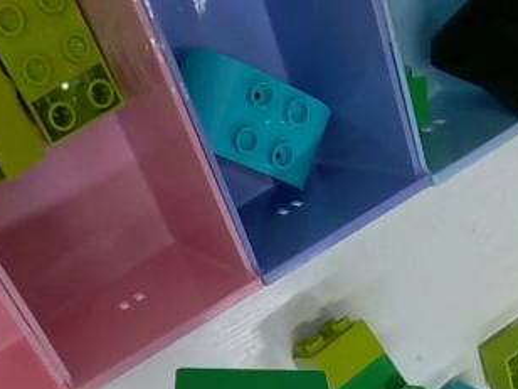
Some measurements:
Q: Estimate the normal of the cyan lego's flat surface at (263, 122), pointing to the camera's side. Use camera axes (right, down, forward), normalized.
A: [0.47, 0.11, -0.88]
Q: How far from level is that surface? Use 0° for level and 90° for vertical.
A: 1°.
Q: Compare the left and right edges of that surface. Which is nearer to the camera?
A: Left.
